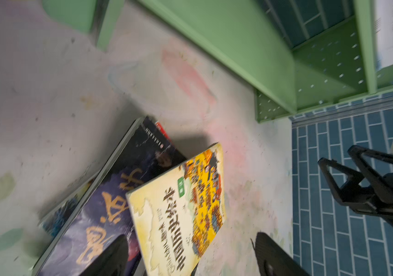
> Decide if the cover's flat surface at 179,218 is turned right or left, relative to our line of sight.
Right
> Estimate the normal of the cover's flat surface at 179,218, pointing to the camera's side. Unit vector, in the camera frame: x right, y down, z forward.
(0.82, 0.03, -0.58)
